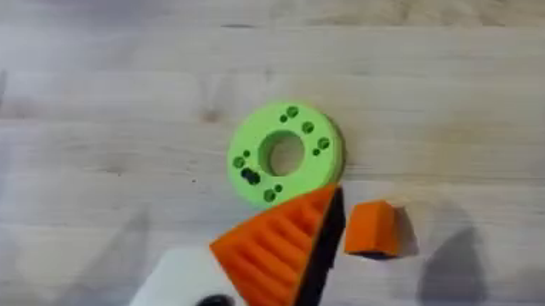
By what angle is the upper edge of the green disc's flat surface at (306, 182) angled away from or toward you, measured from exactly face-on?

12° away.

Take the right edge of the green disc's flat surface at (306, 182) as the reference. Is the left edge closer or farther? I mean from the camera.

Farther.

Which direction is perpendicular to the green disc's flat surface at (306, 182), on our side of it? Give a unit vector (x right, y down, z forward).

x=-0.40, y=-0.24, z=-0.88

